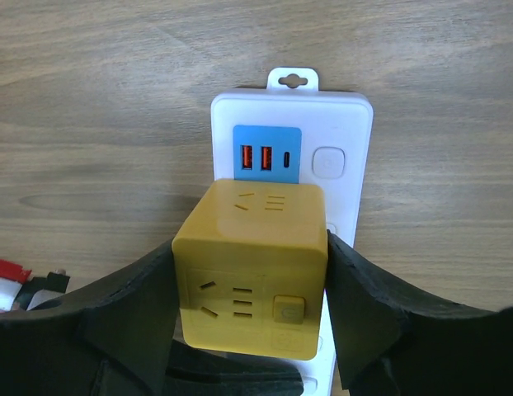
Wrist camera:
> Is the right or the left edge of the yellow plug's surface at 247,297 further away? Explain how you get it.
Normal (right, down, forward): (-0.15, 0.37, -0.92)
Result: Left.
